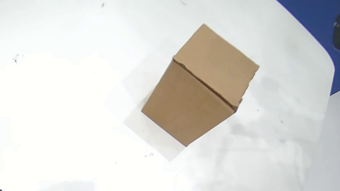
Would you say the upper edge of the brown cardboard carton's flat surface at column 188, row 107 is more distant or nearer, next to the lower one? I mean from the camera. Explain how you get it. Normal (right, down, forward): [-0.39, 0.53, -0.75]
Result: Nearer
